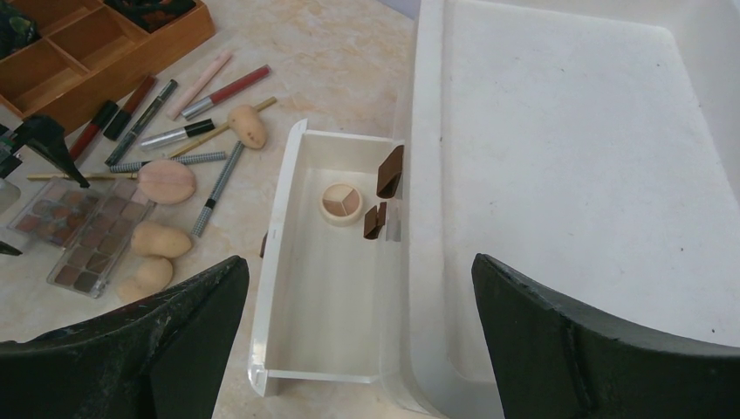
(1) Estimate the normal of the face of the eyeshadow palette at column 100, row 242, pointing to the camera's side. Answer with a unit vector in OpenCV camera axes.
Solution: x=0.11, y=-0.45, z=-0.89
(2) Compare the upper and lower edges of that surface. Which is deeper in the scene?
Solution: Upper.
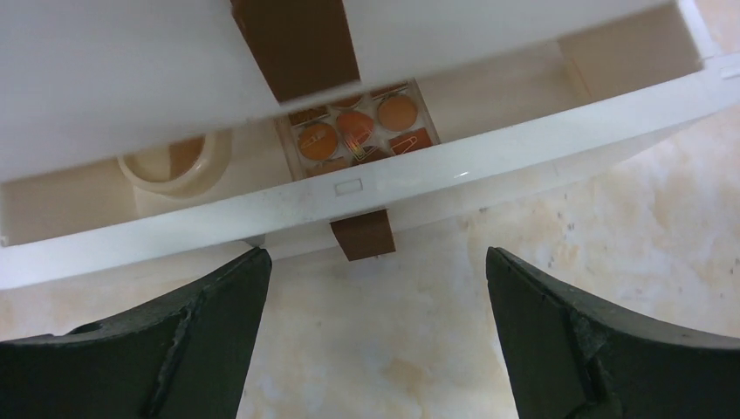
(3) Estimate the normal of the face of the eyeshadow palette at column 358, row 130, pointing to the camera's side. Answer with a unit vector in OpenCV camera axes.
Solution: x=-0.01, y=-0.12, z=-0.99
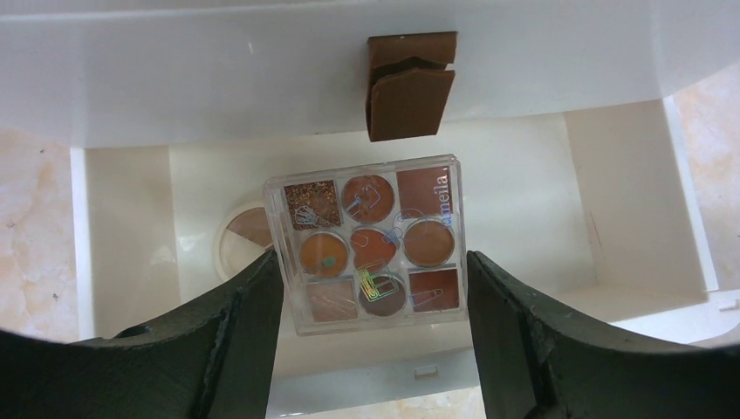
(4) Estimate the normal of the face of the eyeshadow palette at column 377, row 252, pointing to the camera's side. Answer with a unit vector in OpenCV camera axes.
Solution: x=0.02, y=0.19, z=-0.98
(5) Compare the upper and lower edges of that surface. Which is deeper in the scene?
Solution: Lower.
